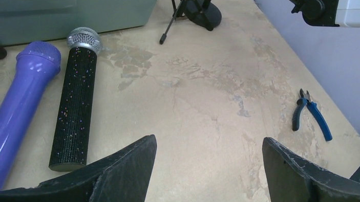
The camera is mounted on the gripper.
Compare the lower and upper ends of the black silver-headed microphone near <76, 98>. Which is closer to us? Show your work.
Ends: lower <68, 171>; upper <85, 27>
Axis, upper to lower (right, down, forward): [0.10, 0.87, -0.48]
Result: Lower
